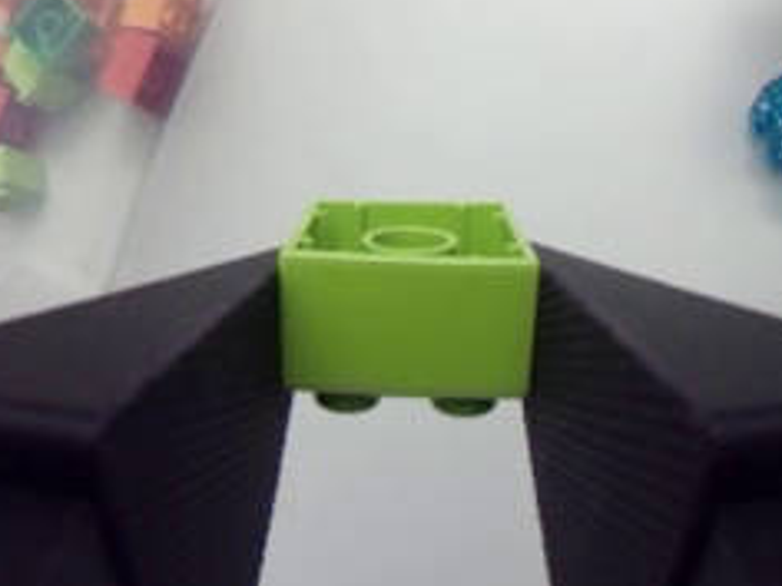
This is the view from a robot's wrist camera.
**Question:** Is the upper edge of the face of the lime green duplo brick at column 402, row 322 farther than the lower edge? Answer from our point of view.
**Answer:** No.

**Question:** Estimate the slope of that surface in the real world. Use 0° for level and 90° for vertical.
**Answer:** 25 deg.

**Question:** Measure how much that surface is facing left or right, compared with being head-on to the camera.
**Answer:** 3 deg left.

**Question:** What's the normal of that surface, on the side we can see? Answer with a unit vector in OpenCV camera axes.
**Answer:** [-0.06, 0.33, -0.94]

